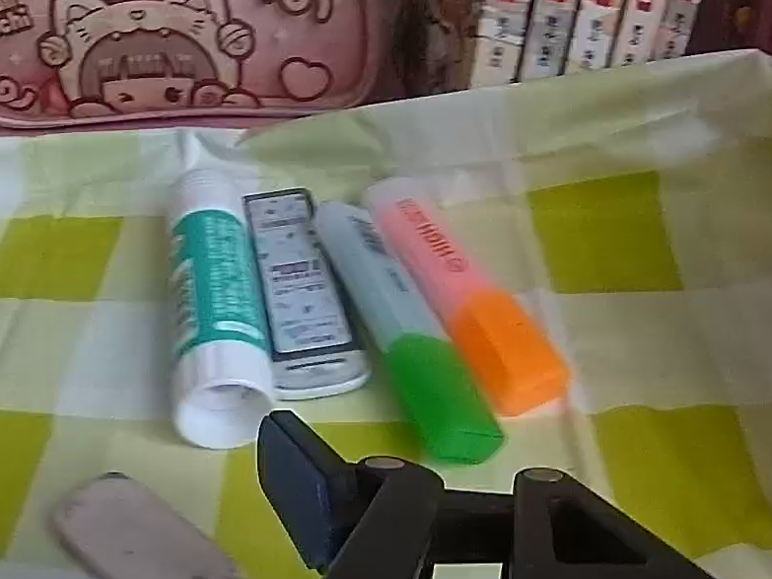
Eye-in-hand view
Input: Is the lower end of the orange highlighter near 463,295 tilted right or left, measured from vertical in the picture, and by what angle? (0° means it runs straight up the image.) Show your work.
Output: Ends: lower 545,410; upper 375,183
Result: 37° right.
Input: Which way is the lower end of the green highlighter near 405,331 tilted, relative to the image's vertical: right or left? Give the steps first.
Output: Ends: lower 473,466; upper 330,199
Result: Right.
